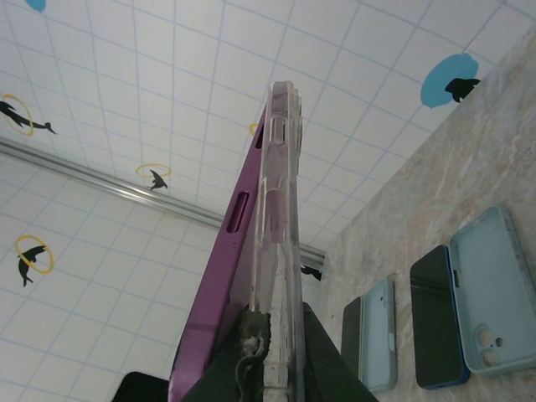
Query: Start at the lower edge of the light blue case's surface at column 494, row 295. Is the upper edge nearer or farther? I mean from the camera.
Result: farther
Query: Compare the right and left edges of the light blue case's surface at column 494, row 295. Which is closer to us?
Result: the right edge
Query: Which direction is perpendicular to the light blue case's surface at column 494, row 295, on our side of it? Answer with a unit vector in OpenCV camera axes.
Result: [-0.93, -0.36, -0.07]
